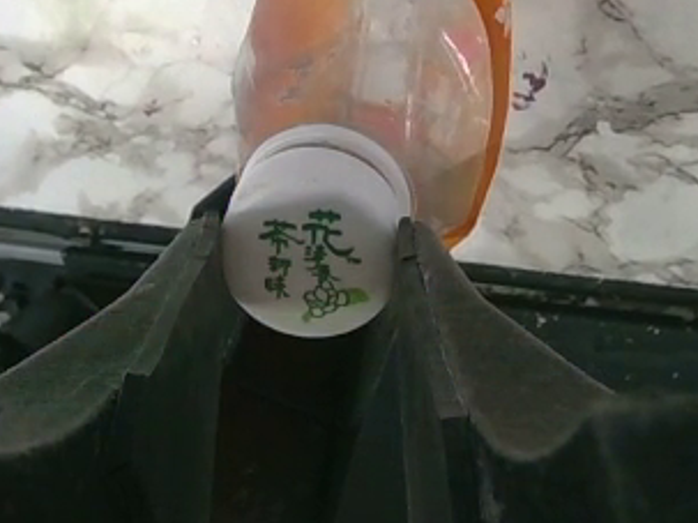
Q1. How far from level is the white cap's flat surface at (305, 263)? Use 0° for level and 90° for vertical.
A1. 28°

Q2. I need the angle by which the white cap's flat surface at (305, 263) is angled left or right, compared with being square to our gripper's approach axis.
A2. 1° left

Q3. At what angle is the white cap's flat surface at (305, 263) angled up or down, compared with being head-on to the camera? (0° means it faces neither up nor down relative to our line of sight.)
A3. 36° down

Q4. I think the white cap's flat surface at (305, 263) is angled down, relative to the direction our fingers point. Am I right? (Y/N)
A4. N

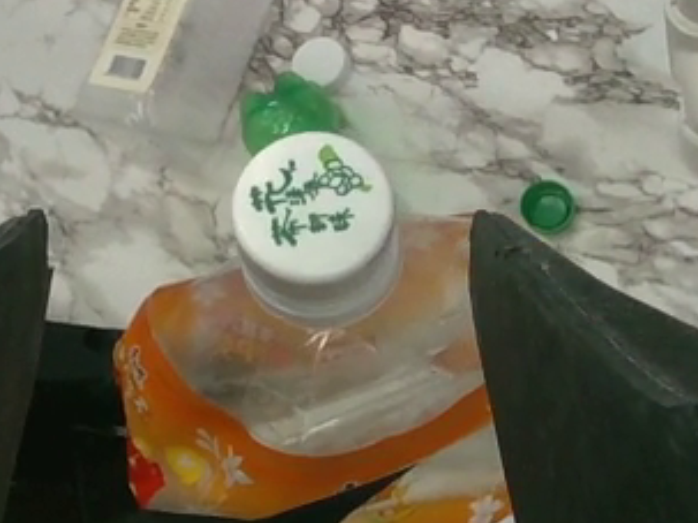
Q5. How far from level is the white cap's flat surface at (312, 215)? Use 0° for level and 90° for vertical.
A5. 18°

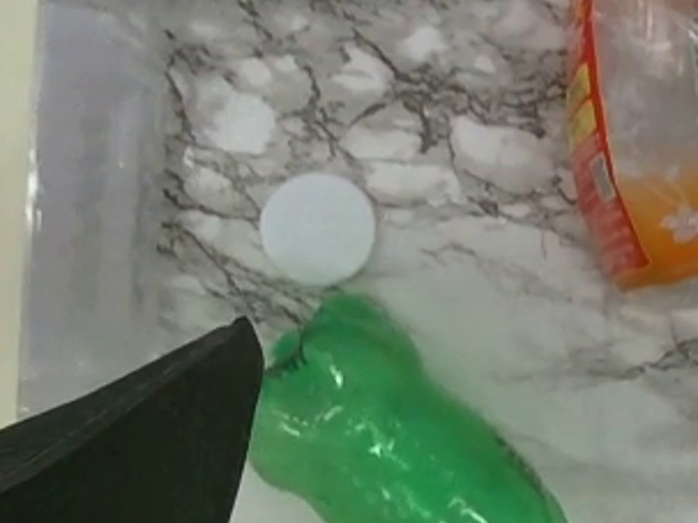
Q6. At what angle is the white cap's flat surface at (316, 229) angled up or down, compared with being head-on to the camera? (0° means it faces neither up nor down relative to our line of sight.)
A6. 2° up

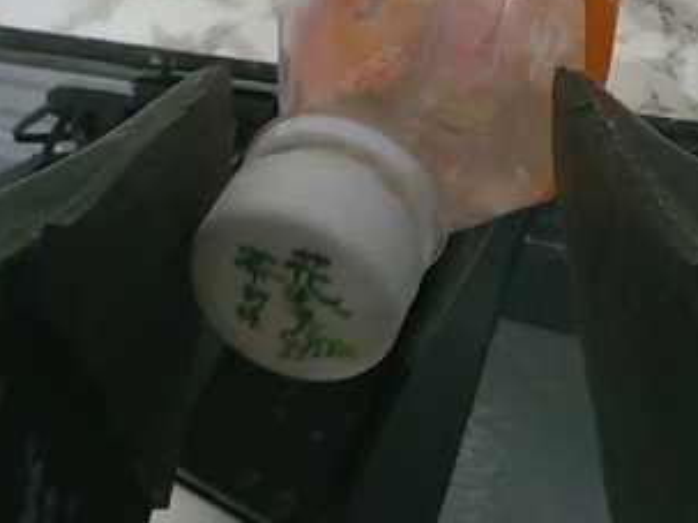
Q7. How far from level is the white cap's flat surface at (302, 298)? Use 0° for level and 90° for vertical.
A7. 16°

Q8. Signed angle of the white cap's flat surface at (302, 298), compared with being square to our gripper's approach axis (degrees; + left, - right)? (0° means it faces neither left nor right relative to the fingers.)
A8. 15

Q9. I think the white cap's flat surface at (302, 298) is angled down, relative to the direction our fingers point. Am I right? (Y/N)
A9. N

